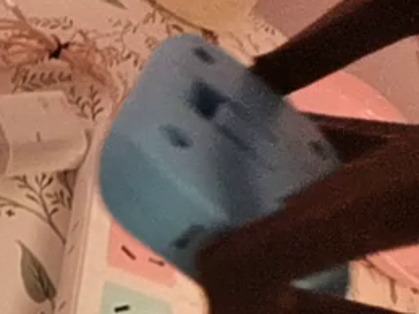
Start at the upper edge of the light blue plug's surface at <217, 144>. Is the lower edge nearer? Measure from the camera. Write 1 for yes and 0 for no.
1
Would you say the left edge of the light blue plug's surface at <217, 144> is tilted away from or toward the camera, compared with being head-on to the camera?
Toward
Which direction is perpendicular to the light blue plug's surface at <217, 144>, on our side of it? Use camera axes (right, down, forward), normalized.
[0.52, -0.66, -0.55]
